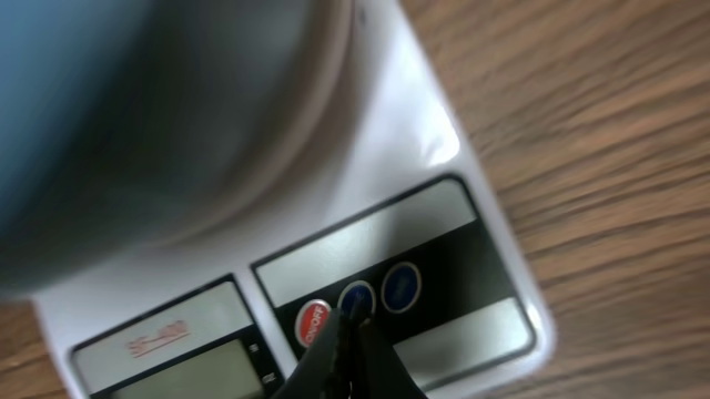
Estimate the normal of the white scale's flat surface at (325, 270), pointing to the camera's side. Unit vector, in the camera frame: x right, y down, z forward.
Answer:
[-0.14, 0.05, -0.99]
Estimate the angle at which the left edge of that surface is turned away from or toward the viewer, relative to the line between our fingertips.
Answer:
away by 8°
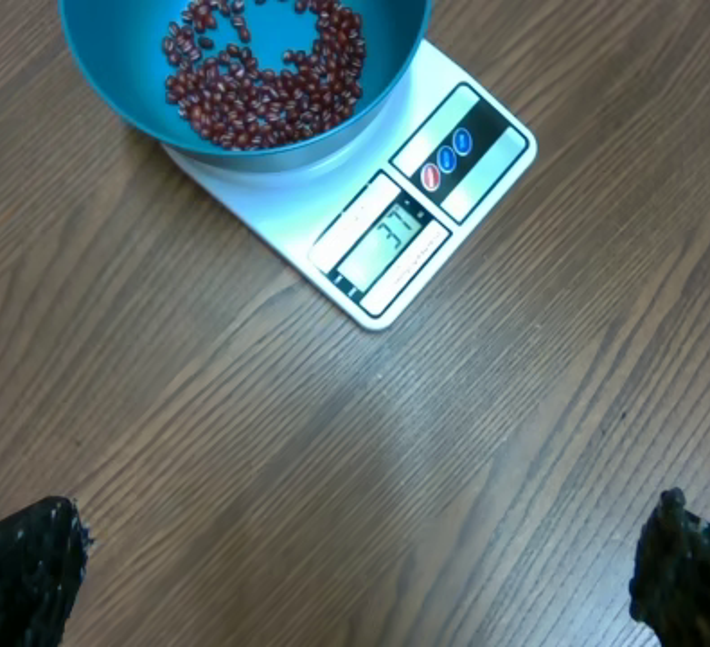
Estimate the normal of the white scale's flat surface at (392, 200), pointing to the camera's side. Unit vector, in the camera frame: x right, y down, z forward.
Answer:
[0.08, -0.06, -0.99]
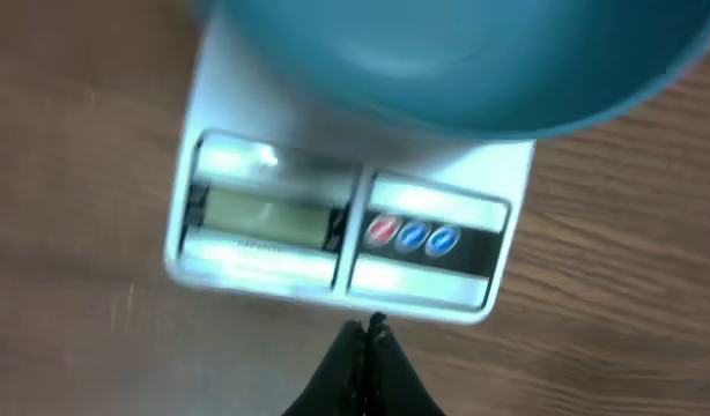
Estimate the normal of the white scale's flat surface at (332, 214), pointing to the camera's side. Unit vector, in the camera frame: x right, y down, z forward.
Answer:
[0.10, 0.13, -0.99]
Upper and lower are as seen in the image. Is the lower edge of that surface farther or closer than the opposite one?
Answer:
farther
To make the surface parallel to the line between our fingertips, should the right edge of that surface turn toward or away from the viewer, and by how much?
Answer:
turn it toward the viewer by 8°
